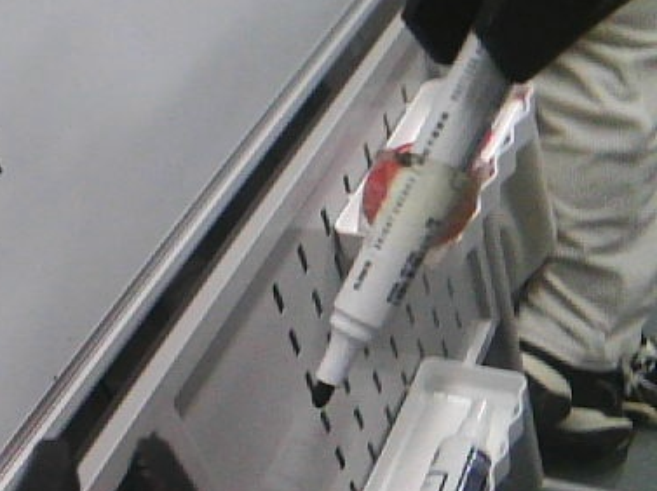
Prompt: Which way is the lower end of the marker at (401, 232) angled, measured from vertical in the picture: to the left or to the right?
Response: left

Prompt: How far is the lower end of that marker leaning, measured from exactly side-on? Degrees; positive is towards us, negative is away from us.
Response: -5

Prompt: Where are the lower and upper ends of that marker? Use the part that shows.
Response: (314, 405) and (498, 44)

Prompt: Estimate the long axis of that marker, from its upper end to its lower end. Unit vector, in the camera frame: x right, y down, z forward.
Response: x=-0.42, y=0.90, z=0.12

